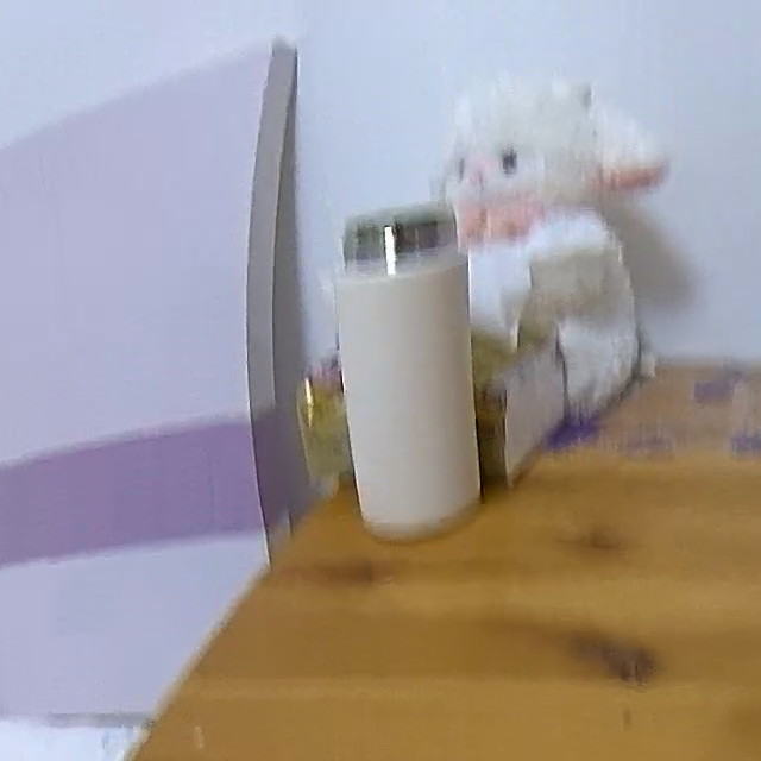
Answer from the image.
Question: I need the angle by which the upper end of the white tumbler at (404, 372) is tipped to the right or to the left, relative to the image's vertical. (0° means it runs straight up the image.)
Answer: 7° to the left

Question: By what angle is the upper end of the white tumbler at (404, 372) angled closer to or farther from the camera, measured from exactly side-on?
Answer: 16° closer to the camera

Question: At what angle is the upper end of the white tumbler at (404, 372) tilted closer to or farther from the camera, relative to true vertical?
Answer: 0°

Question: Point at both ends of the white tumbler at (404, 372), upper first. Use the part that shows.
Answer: (389, 210) and (430, 534)

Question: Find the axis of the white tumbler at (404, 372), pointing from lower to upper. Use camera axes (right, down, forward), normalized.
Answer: x=-0.19, y=-0.95, z=-0.27

